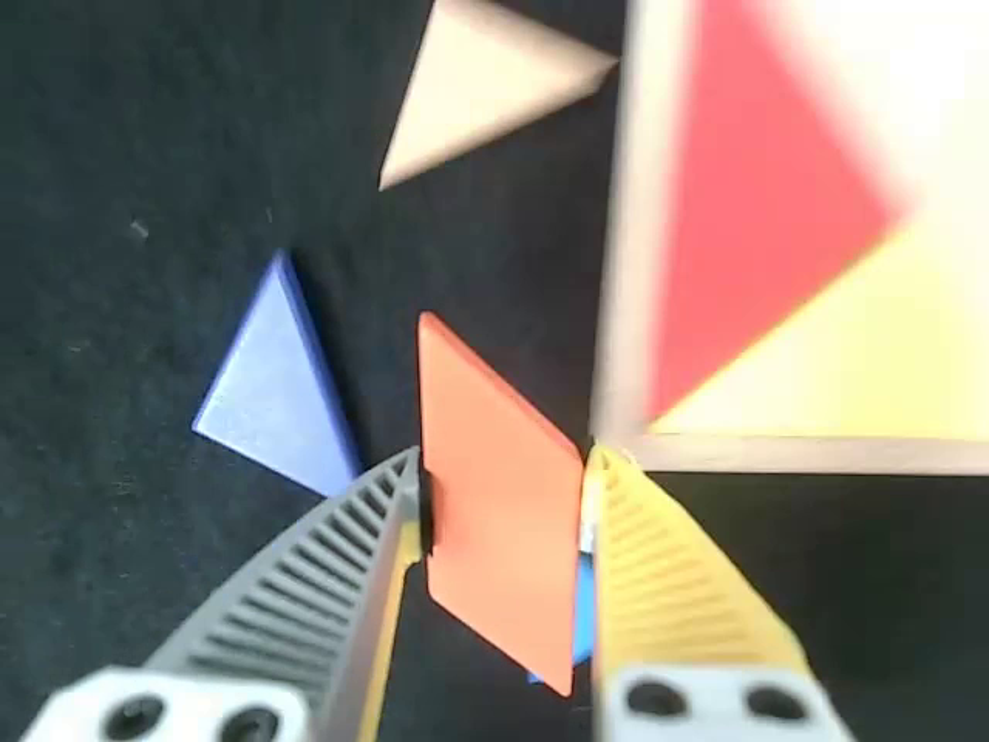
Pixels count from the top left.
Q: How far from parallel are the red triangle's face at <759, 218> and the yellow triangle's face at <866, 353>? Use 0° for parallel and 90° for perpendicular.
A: 2°
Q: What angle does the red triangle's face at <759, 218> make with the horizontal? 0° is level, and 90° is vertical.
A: 4°
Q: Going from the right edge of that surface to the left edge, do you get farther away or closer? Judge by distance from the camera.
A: closer
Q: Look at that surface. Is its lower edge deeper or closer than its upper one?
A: deeper
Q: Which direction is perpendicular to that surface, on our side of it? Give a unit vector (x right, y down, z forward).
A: (0.08, 0.42, -0.91)
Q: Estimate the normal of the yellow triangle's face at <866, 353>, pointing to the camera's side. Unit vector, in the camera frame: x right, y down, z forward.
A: (0.05, 0.41, -0.91)
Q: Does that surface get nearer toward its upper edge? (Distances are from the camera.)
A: yes
